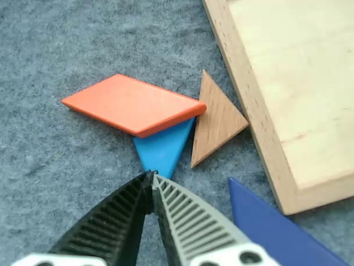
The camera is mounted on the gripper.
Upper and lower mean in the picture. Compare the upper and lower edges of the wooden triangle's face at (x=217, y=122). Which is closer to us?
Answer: lower
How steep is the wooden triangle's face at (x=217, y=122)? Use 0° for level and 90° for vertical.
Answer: 2 deg
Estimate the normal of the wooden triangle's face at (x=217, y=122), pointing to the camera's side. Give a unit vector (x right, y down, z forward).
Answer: [-0.14, -0.11, -0.98]
